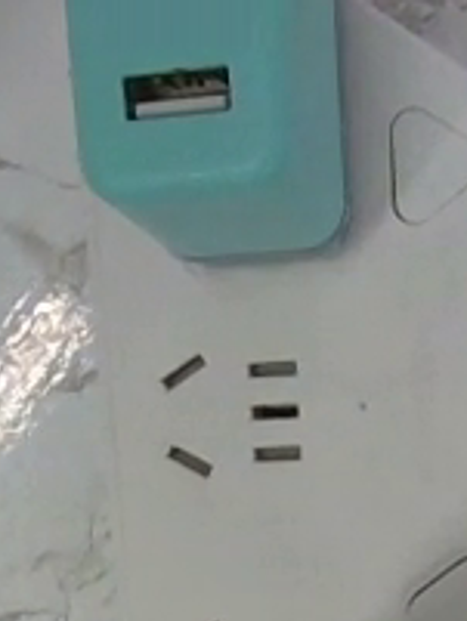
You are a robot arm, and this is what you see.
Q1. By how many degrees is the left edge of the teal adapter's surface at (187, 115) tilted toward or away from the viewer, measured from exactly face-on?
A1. Away by 15°

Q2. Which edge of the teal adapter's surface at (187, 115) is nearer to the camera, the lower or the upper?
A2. Lower

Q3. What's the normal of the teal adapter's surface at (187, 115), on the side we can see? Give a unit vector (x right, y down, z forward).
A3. x=-0.22, y=-0.10, z=-0.97

